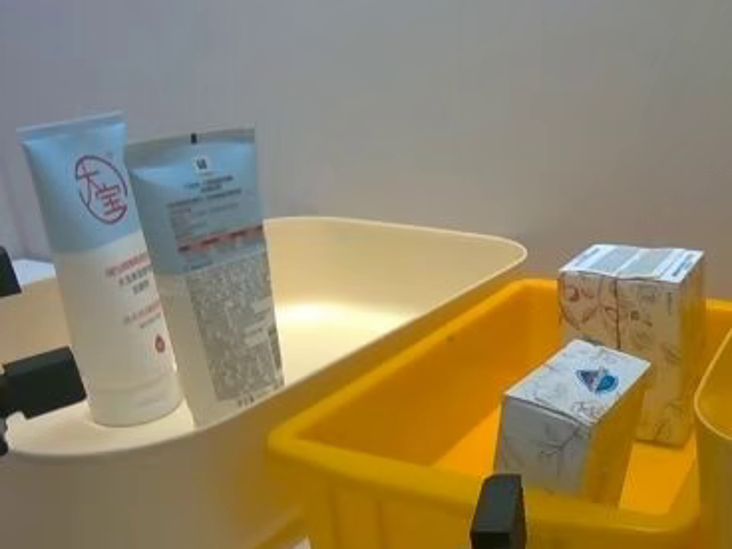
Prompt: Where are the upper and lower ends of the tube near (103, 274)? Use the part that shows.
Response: (66, 115) and (137, 423)

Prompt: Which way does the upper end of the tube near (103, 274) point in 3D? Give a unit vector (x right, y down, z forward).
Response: (-0.09, -0.97, -0.24)

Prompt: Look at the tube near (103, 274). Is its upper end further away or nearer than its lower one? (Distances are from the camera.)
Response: nearer

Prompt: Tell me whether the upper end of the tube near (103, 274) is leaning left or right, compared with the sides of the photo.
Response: left

